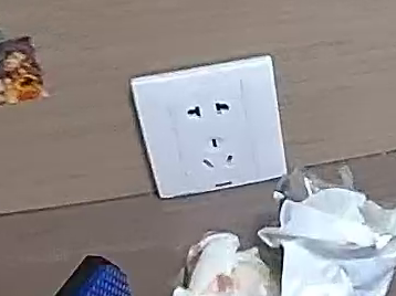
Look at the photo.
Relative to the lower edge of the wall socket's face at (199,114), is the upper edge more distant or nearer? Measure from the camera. nearer
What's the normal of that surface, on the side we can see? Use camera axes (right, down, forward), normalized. [0.03, 0.51, -0.86]
